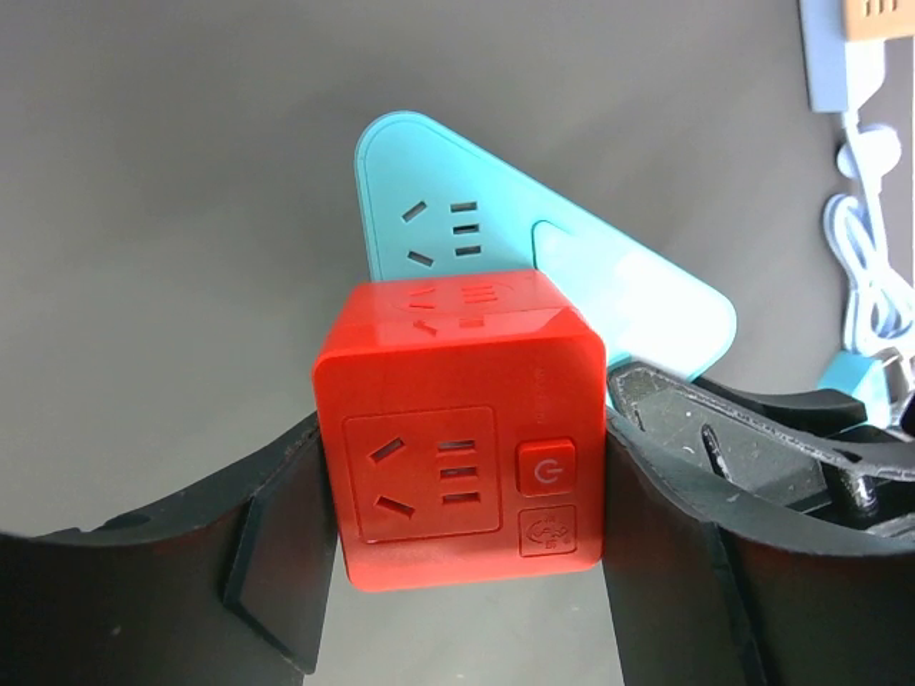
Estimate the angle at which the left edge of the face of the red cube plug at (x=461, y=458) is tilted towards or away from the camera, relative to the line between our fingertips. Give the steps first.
Normal (right, down, forward): [0.06, 0.33, -0.94]
Line between the fingertips: [1.00, 0.00, -0.03]
Result: 5 degrees towards
